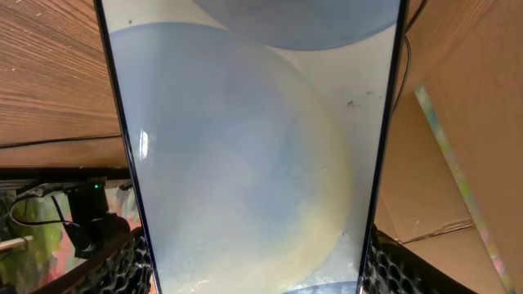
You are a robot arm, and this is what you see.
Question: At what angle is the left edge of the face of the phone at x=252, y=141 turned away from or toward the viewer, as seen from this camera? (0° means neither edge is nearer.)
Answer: 1 degree away from the viewer

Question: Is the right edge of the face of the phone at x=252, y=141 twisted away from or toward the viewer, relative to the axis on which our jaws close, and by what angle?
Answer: 1 degree away from the viewer

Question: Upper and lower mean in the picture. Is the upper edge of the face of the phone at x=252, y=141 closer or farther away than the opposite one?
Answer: closer

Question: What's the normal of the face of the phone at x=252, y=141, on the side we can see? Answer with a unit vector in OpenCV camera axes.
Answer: [0.01, 0.32, -0.95]

